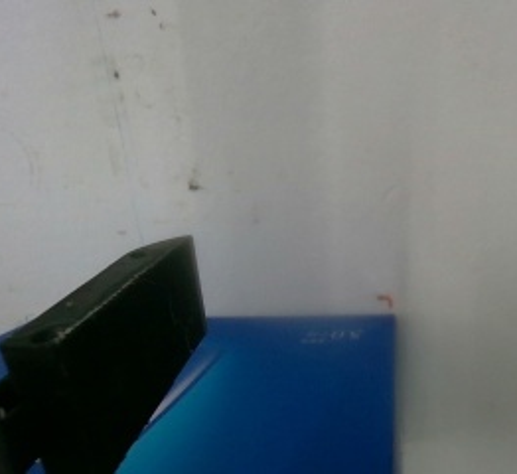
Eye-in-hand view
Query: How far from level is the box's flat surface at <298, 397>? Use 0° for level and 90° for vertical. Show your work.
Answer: Normal (right, down, forward): (-0.12, -0.96, -0.24)
Up: (-0.30, 0.23, -0.93)
Result: 88°
